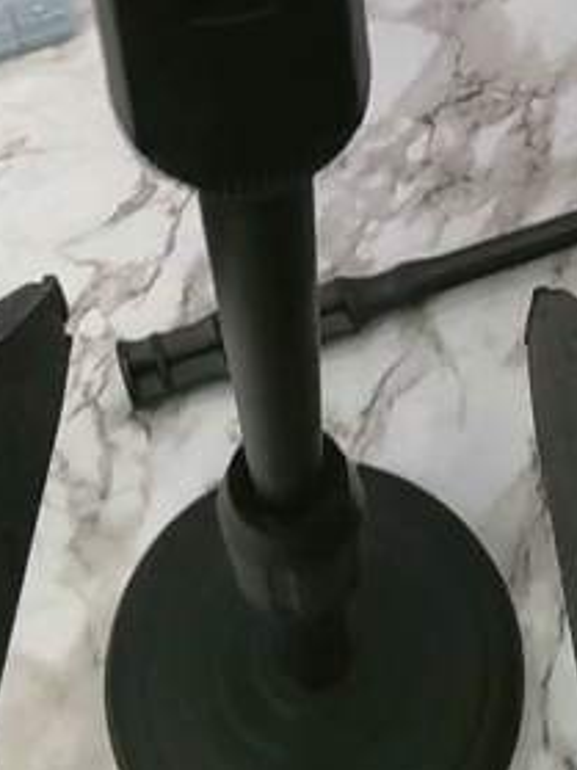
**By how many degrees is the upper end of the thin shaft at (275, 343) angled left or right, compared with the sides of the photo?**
5° left

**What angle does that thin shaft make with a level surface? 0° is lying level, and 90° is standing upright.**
87°

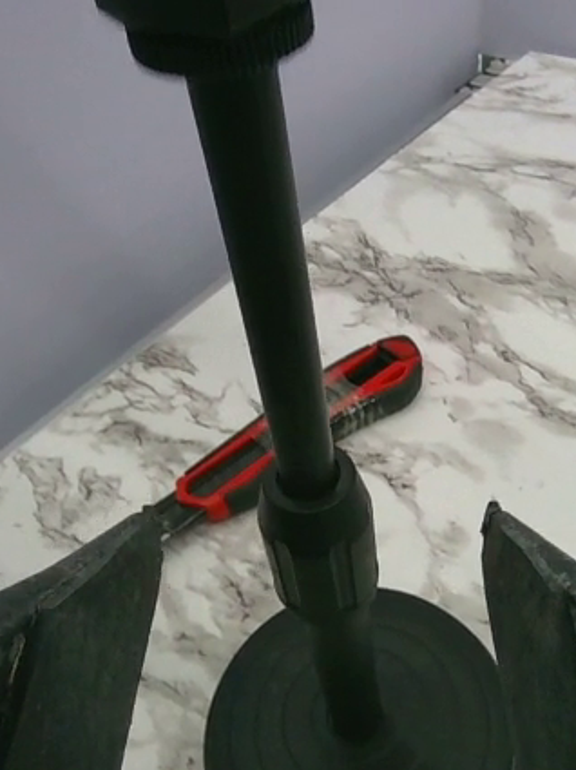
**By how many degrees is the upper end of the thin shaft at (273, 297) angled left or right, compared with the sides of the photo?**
11° left

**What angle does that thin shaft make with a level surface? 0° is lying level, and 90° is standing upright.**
90°

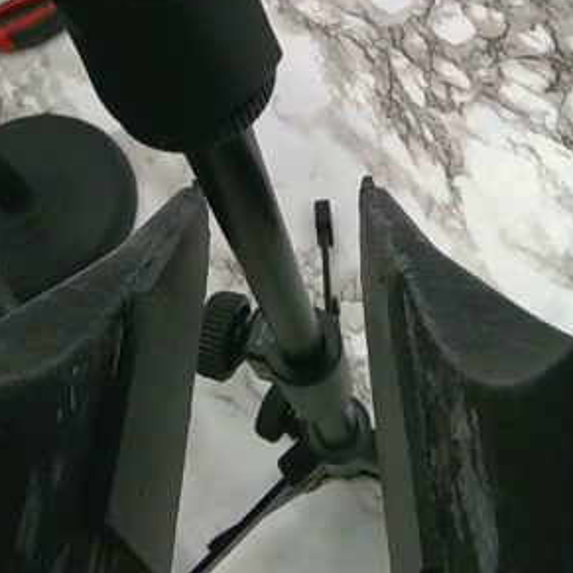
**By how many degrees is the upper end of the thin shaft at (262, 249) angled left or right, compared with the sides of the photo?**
21° left

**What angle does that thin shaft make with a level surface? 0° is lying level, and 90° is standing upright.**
89°

